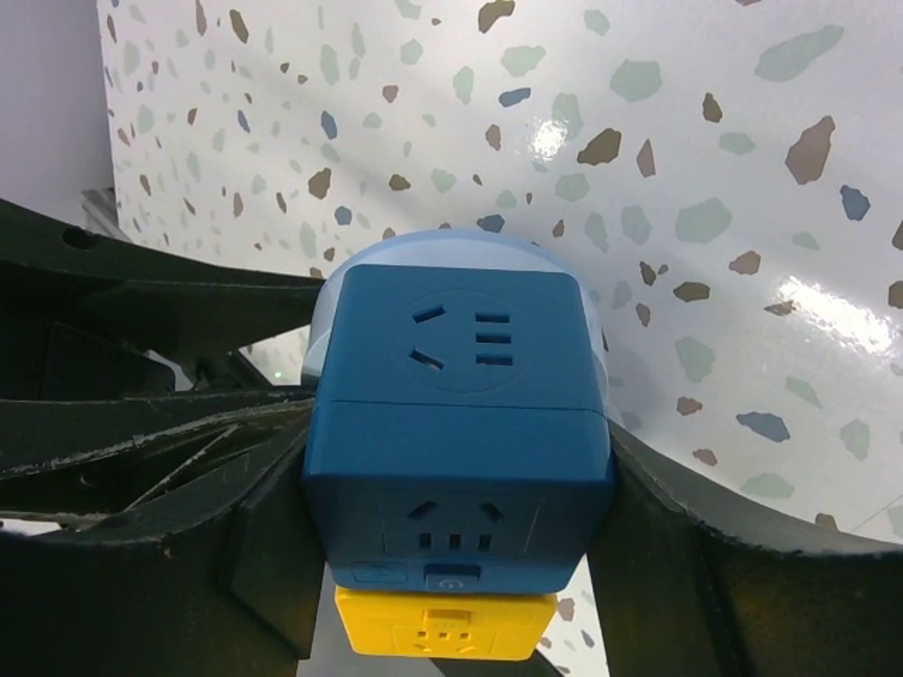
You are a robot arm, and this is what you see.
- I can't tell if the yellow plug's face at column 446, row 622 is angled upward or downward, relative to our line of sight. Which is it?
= Downward
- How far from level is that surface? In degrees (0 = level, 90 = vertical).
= 41 deg
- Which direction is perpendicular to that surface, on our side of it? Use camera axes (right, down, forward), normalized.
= (0.00, 0.65, -0.76)
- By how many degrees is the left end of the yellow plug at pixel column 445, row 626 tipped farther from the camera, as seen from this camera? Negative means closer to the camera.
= -4
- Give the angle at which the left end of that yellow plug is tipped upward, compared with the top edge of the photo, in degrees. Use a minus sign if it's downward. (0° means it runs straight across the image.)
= 1
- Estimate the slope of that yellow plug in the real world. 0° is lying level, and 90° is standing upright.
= 40 deg
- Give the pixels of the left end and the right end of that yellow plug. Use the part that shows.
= column 332, row 624 and column 557, row 628
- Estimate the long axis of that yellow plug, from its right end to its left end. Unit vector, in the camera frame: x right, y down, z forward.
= (-1.00, -0.06, -0.06)
